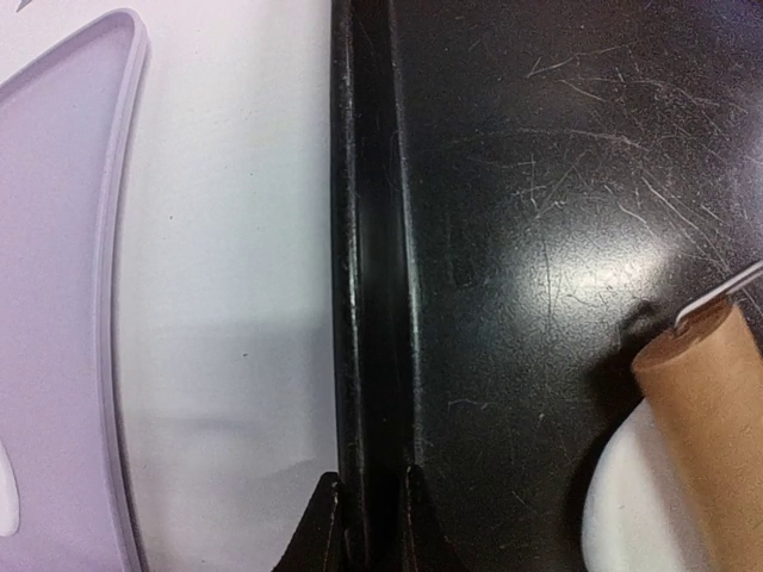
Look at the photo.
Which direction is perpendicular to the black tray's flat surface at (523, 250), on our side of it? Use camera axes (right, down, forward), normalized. [-0.15, -0.11, -0.98]
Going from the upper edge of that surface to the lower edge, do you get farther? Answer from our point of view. no
